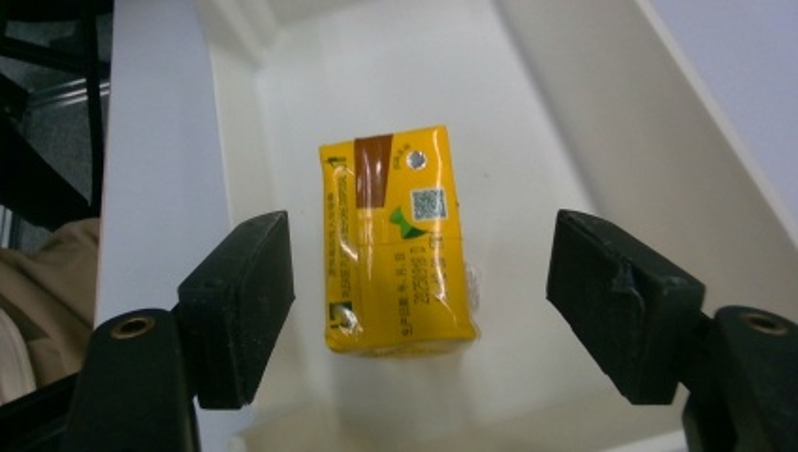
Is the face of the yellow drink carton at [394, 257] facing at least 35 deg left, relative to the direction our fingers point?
no
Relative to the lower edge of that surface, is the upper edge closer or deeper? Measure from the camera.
deeper
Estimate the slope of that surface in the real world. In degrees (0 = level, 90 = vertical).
4 deg
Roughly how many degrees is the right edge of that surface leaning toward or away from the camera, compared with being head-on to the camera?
toward the camera by 11 deg
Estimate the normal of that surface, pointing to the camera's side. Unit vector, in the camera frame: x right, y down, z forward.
[-0.18, -0.28, -0.94]
